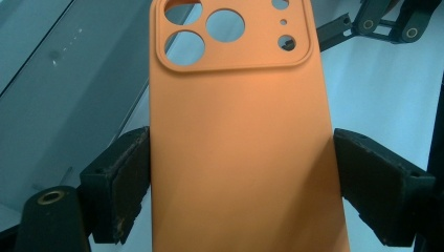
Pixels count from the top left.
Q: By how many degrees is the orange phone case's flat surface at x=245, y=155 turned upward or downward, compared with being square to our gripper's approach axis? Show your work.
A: Normal (right, down, forward): [0.02, -0.15, -0.99]
Fingers: [0.00, -0.30, 0.95]
Result: 26 deg up
